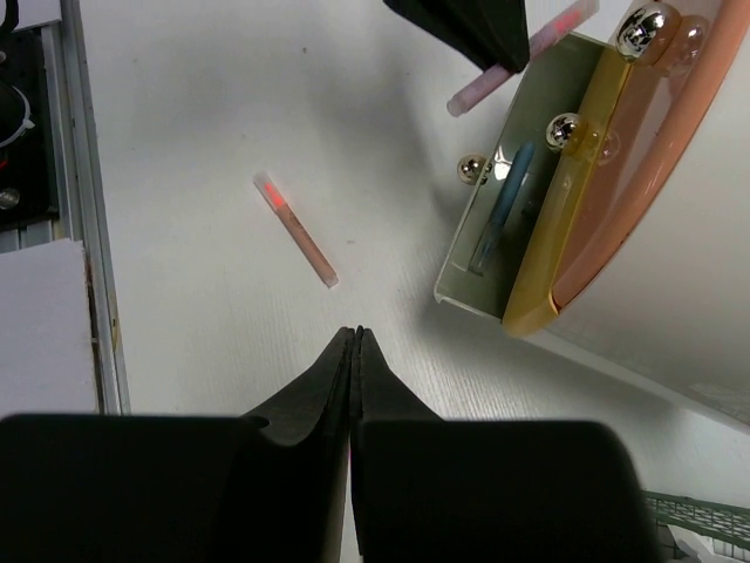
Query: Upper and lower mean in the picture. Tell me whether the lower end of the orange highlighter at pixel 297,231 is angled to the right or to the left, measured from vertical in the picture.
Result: Right.
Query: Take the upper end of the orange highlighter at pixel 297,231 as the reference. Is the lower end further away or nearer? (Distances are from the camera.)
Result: Nearer.
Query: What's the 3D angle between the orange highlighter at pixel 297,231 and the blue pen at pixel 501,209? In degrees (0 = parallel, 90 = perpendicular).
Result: 59°.
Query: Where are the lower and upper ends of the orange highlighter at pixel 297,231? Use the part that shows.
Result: 334,285 and 258,173
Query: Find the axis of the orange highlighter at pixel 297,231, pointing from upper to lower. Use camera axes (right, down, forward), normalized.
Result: [0.57, 0.79, -0.22]
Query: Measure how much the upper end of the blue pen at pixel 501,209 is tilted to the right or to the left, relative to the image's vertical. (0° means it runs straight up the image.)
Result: 22° right.
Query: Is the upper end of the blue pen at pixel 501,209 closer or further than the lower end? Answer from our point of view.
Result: Further.
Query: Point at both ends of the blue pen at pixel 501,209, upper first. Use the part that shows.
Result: 529,141 and 475,273
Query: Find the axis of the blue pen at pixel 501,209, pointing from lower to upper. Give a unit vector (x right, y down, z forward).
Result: [0.41, -0.90, 0.17]
